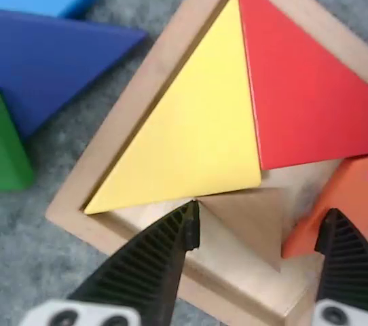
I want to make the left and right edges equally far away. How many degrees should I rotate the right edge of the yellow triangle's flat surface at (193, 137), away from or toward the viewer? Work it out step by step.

Normal (right, down, forward): x=-0.11, y=0.19, z=-0.98
Result: turn it away from the viewer by 5 degrees

